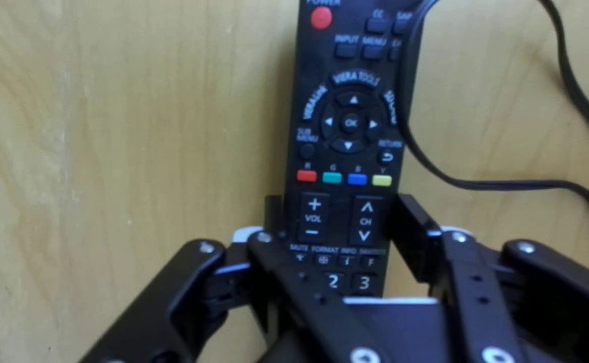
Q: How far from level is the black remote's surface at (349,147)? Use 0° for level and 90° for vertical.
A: 2 degrees.
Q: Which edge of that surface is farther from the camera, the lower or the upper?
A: The lower edge.
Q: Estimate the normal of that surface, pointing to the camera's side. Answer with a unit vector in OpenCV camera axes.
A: [0.06, 0.23, -0.97]
